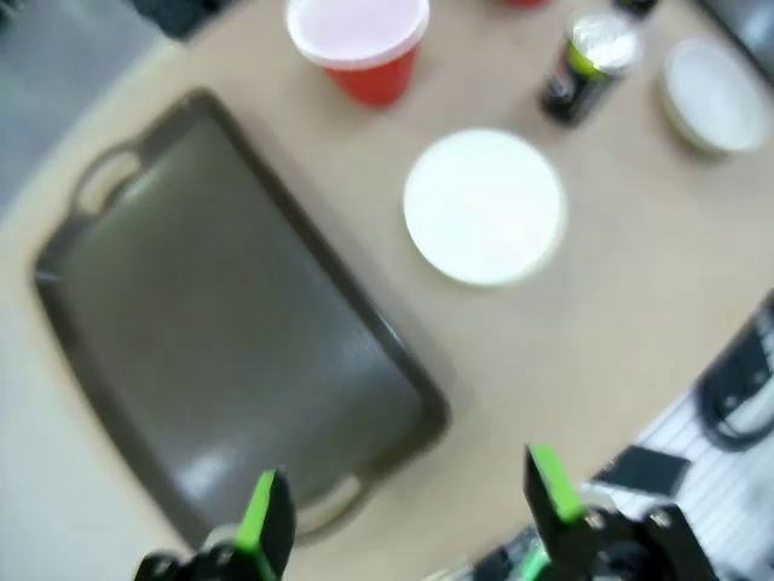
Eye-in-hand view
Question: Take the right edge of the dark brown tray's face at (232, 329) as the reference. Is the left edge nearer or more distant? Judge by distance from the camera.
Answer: more distant

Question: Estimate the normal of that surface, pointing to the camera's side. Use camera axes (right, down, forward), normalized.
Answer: x=-0.09, y=-0.05, z=-1.00

